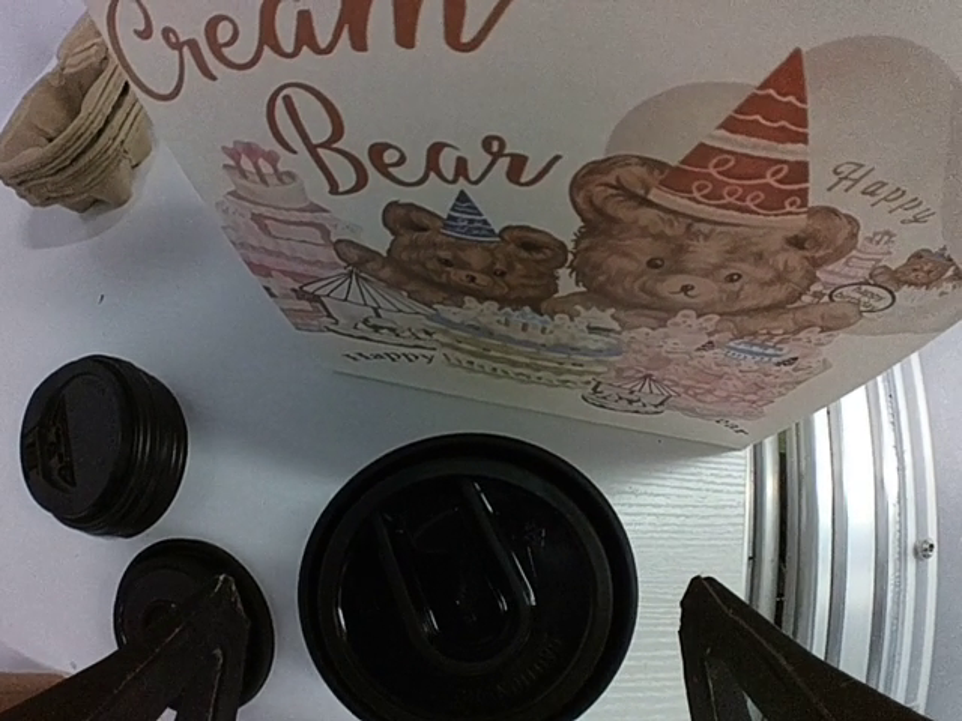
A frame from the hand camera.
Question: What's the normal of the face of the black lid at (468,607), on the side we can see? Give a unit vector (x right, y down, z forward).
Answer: (-0.02, -0.36, -0.93)

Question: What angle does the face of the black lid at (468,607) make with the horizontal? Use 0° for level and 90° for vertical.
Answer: 1 degree.

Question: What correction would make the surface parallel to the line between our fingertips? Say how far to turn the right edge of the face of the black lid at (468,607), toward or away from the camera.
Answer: Turn it 3 degrees away from the camera.

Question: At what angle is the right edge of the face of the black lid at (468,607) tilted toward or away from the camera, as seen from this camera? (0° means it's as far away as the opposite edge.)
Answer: 3 degrees toward the camera.

